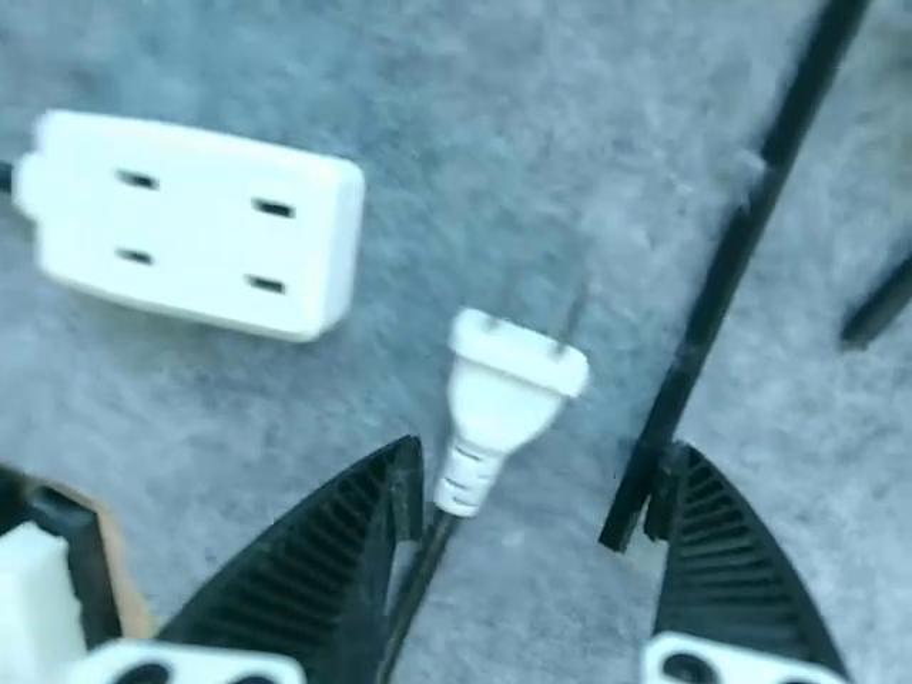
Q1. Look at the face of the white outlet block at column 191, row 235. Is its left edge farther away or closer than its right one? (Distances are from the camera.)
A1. farther away

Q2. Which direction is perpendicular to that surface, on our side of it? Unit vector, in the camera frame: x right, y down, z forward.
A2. x=-0.16, y=0.23, z=-0.96

